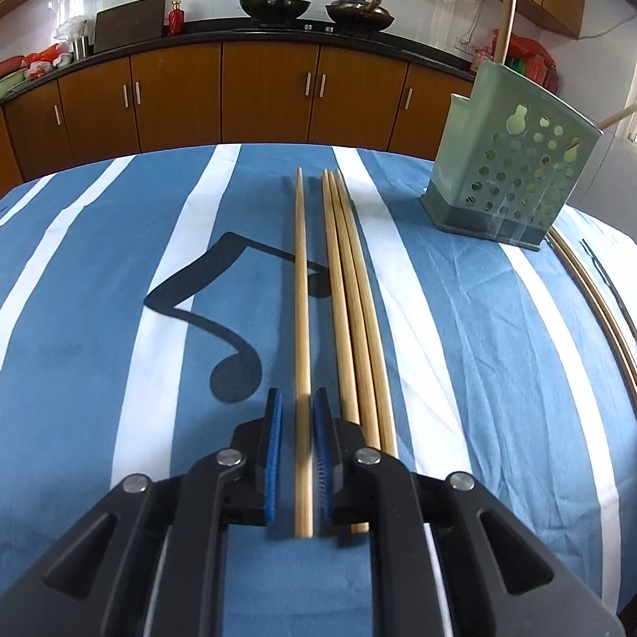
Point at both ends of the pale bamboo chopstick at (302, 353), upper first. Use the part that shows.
(299, 167) and (305, 537)

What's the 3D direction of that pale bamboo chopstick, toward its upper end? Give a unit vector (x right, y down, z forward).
x=-0.04, y=-0.80, z=0.59

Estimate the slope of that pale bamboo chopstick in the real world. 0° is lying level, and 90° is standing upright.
1°.

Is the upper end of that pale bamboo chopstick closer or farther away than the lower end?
Farther away.

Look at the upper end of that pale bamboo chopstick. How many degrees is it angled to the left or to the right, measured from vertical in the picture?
1° left.

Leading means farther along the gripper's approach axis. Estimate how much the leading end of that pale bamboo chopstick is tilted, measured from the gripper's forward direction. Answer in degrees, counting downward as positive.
-39

